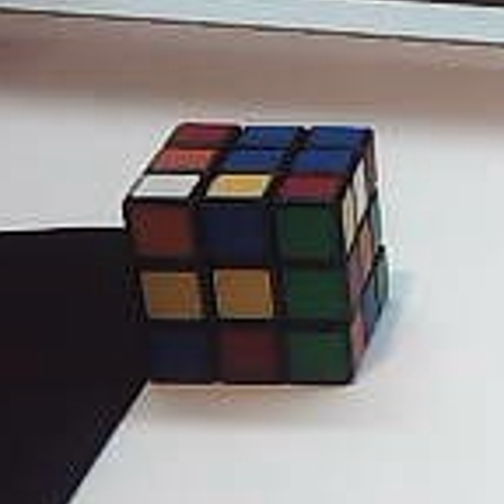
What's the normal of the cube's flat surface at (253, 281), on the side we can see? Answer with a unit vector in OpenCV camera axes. (-0.22, 0.45, -0.87)
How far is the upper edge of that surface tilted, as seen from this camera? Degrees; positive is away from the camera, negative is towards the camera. -28
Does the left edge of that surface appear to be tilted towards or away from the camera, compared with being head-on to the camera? Away.
